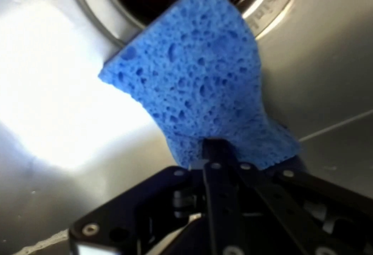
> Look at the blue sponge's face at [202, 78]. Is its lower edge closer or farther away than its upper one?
Farther away.
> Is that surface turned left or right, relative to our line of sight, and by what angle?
8° right.
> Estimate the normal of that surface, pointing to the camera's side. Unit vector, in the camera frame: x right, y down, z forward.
x=0.08, y=0.48, z=-0.87
